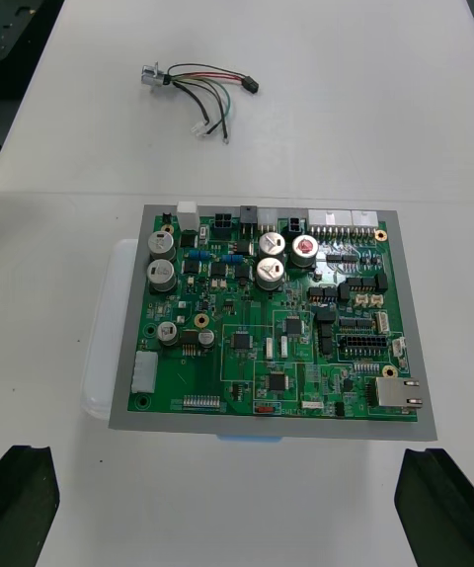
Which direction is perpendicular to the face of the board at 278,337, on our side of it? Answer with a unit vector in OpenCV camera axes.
x=-0.02, y=-0.39, z=-0.92
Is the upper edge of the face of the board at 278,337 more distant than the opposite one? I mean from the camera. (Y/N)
Y
